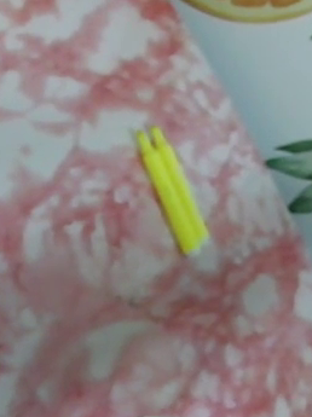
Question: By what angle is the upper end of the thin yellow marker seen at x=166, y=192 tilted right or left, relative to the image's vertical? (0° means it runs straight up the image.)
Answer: 24 degrees left.

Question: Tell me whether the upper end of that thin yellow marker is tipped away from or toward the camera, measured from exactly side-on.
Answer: Away from the camera.

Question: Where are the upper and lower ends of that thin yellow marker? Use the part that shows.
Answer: x=139, y=132 and x=192, y=252

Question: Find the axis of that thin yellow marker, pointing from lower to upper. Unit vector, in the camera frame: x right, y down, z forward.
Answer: (-0.40, -0.91, 0.13)

